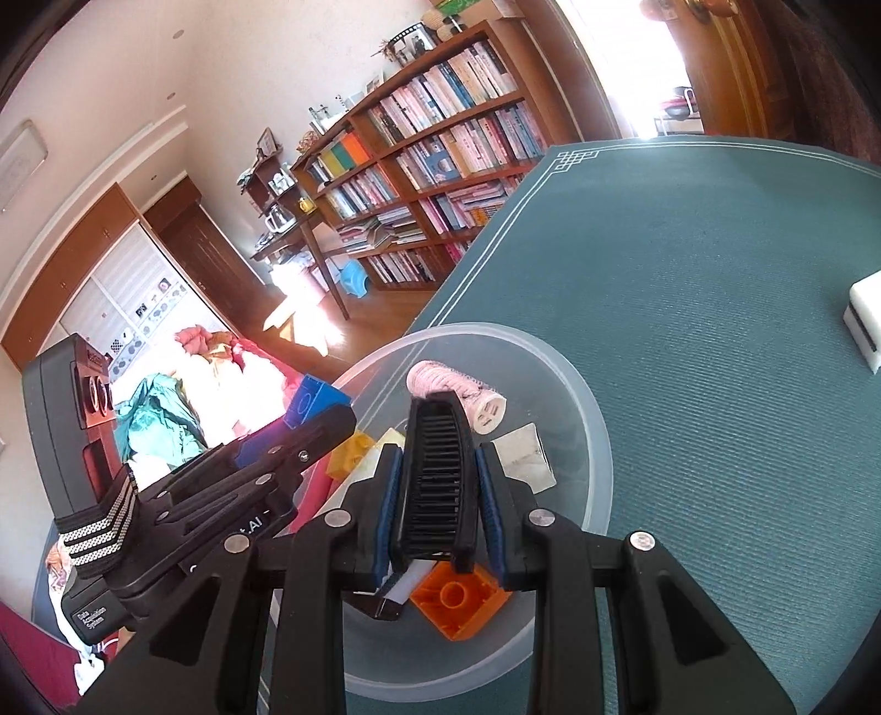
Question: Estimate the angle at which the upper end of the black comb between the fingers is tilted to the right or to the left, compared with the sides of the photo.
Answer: 1 degree to the right.

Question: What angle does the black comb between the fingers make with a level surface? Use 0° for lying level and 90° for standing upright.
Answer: 6 degrees.

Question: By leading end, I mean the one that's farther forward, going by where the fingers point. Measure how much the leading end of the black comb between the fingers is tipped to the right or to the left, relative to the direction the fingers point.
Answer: 1 degree to the right.

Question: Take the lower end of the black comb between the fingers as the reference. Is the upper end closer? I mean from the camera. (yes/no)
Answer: No.

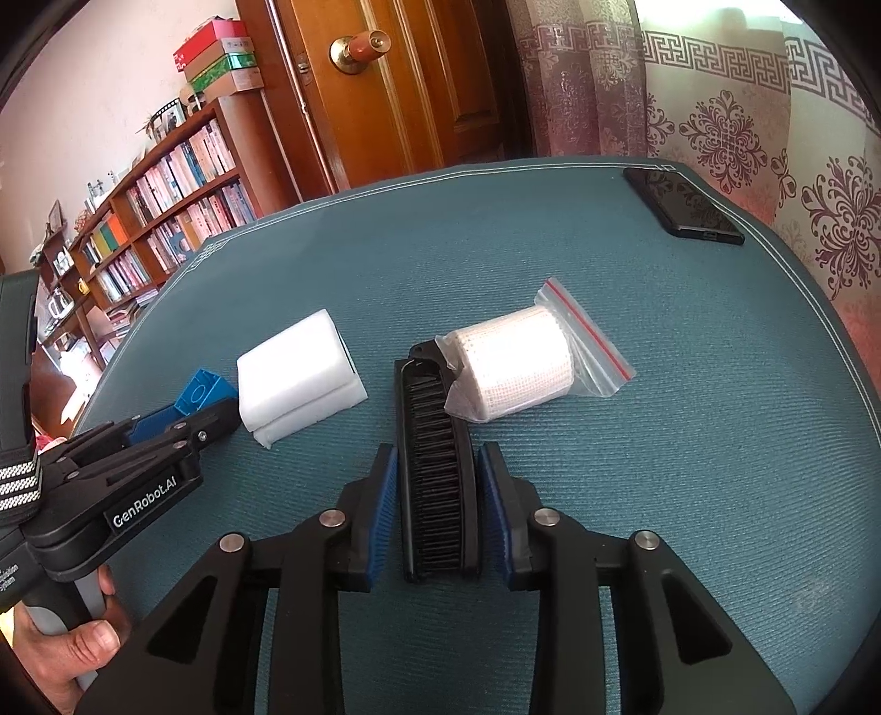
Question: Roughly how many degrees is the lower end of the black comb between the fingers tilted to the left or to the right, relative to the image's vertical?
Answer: 8 degrees to the right.

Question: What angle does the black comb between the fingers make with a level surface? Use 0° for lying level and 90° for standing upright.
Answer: 4 degrees.

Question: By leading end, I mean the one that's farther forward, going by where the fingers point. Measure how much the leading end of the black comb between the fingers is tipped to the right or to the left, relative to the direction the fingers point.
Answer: 10 degrees to the left.

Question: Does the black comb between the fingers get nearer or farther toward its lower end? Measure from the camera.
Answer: Nearer.

